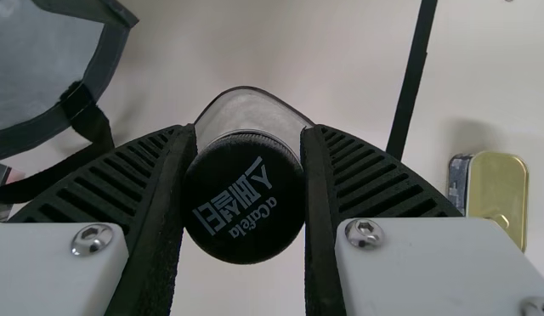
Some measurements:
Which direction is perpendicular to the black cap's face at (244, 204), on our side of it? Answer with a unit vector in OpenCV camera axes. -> (0.02, 0.23, -0.97)
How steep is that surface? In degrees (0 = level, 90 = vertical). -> 13 degrees.
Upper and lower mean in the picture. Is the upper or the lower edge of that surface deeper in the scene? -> The lower edge.
